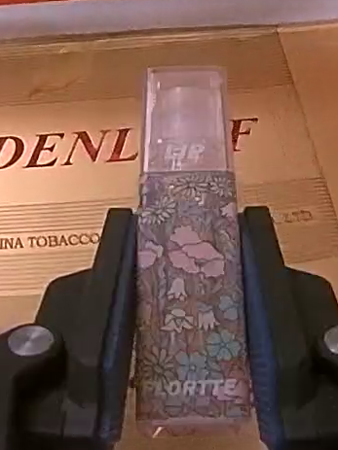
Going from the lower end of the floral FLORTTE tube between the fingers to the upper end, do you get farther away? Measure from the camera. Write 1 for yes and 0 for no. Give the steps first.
Ends: upper x=185, y=67; lower x=196, y=433
Axis, lower to upper (right, down, forward): [-0.01, -0.90, 0.44]
Result: 1
